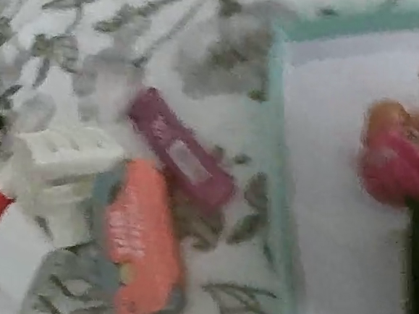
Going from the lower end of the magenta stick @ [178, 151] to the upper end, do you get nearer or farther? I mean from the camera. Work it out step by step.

Ends: upper [136, 96]; lower [223, 205]
Axis, lower to upper (right, down, forward): x=-0.57, y=-0.63, z=0.53
Result: Farther.

